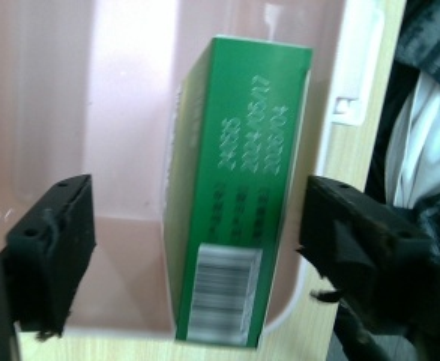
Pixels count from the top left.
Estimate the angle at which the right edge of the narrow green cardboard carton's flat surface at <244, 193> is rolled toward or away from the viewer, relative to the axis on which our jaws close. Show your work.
Normal (right, down, forward): (0.18, 0.19, -0.97)
Line between the fingertips: (0.99, 0.00, 0.15)
Result: 2 deg away from the viewer
